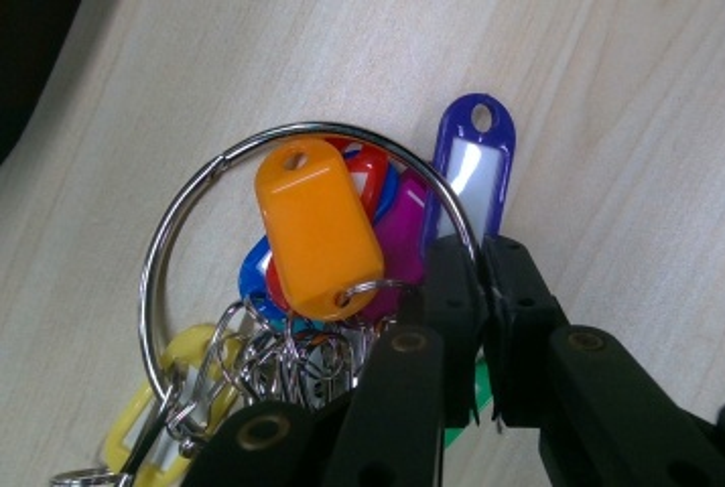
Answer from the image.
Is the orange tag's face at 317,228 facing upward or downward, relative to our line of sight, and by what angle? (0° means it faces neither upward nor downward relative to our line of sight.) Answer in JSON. {"direction": "up", "degrees": 23}
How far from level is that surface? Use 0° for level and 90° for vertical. 25 degrees
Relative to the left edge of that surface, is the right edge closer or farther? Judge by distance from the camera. closer
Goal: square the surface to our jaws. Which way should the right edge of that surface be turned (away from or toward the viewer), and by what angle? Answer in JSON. {"turn": "away", "degrees": 6}
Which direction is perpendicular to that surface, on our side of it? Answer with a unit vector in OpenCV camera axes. x=-0.24, y=-0.34, z=-0.91
